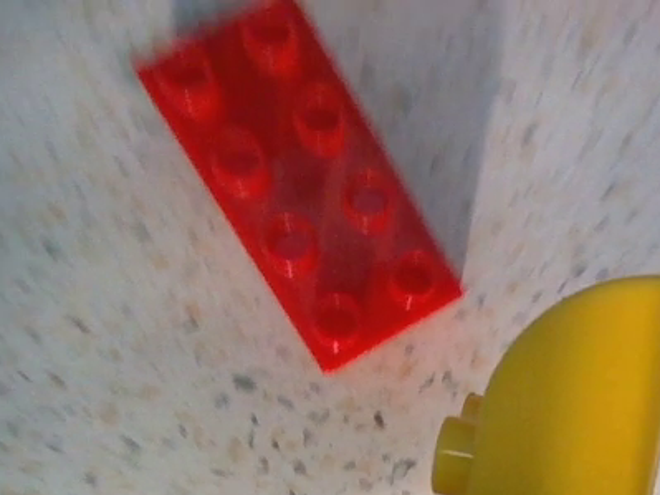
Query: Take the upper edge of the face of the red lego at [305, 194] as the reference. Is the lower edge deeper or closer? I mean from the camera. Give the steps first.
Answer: Normal (right, down, forward): (-0.10, -0.08, -0.99)
Result: closer
